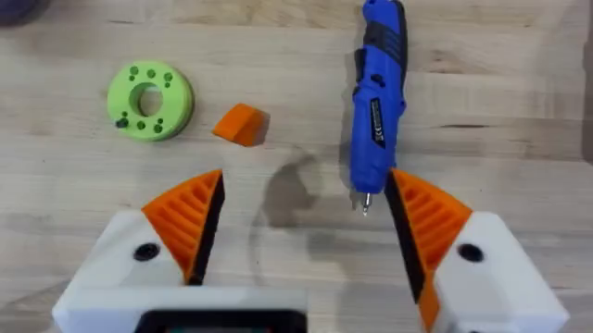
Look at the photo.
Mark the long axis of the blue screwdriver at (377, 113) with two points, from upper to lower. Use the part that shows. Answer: (389, 0) and (366, 215)
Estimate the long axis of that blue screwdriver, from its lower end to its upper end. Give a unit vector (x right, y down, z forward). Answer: x=0.12, y=-0.99, z=0.06
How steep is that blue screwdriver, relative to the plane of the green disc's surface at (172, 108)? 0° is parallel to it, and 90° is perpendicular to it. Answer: 4 degrees
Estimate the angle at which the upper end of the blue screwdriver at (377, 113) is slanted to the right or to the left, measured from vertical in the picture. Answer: 6 degrees right
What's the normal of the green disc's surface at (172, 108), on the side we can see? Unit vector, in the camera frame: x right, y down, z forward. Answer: x=-0.05, y=0.00, z=-1.00
